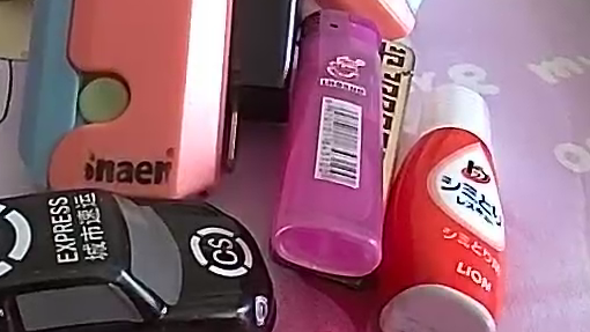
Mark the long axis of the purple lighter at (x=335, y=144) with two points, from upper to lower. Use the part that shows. (x=339, y=11) and (x=327, y=276)
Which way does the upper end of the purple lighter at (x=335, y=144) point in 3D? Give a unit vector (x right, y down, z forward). x=0.08, y=-0.66, z=0.75
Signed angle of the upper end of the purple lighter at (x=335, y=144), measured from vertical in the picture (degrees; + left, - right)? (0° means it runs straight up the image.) -2
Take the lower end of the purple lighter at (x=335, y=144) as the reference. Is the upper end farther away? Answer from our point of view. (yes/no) Yes.
